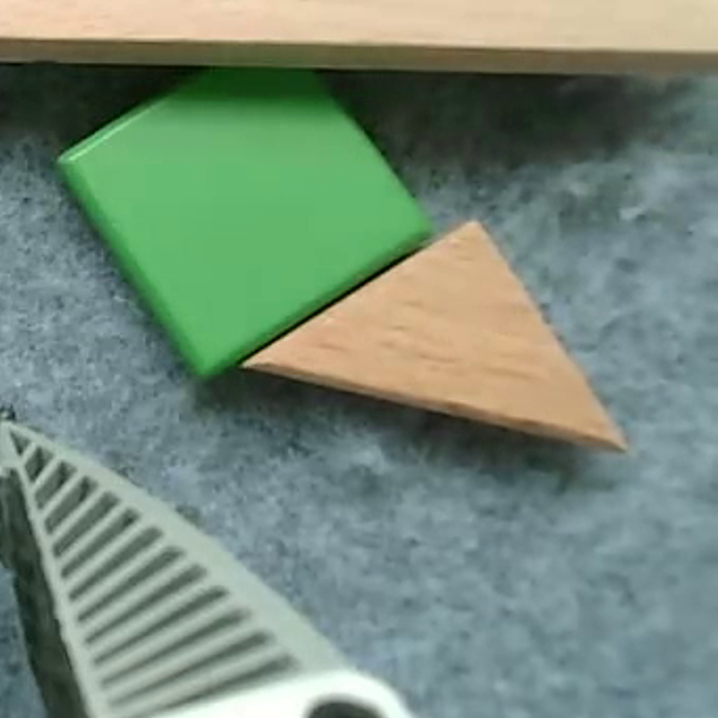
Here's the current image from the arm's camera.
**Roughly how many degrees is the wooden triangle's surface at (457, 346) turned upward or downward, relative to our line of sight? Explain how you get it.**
Normal (right, down, forward): x=0.26, y=-0.01, z=-0.97
Result: 2° up

